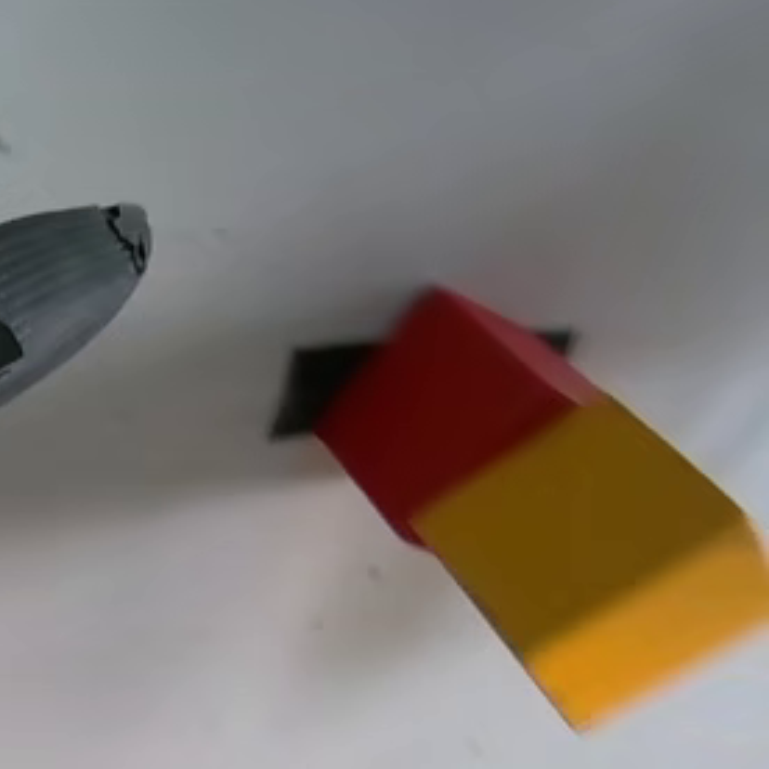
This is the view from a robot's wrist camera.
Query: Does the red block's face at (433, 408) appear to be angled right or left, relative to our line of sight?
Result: Left
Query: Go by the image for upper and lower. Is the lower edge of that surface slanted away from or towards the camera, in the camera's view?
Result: Towards
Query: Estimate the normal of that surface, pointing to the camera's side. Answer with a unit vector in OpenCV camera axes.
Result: (-0.64, -0.38, -0.66)
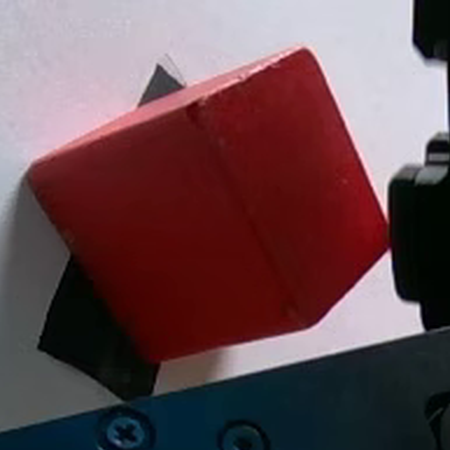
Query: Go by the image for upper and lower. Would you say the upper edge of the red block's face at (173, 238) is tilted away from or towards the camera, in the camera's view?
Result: Towards
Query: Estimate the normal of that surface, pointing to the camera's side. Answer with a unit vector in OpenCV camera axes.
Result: (-0.55, 0.43, -0.71)
